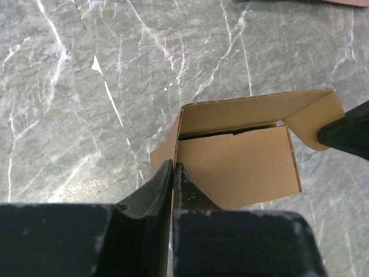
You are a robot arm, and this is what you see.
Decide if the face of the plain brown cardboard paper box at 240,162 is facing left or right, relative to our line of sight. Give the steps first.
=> Normal (right, down, forward): [0.22, -0.10, -0.97]
Result: Right
